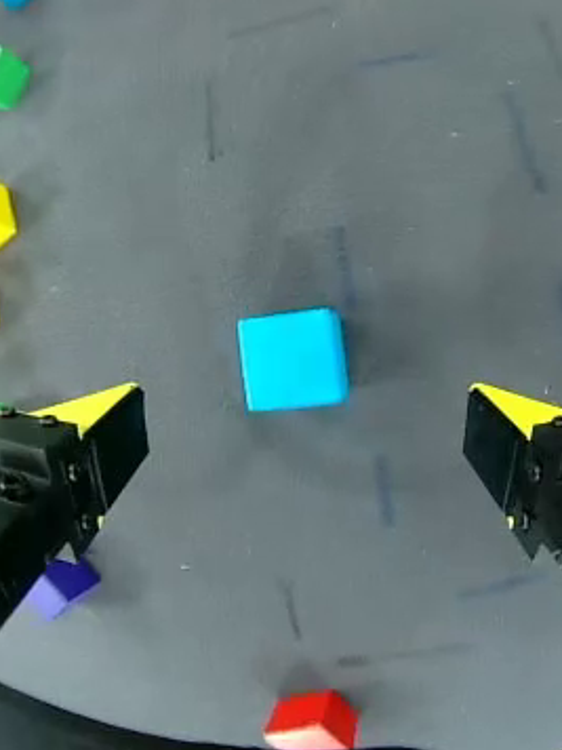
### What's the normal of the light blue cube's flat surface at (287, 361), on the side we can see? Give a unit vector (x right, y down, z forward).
(-0.21, 0.10, -0.97)

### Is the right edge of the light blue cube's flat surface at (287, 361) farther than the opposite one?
No.

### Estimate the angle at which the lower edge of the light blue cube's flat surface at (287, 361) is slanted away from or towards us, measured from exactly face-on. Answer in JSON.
{"direction": "away", "degrees": 4}

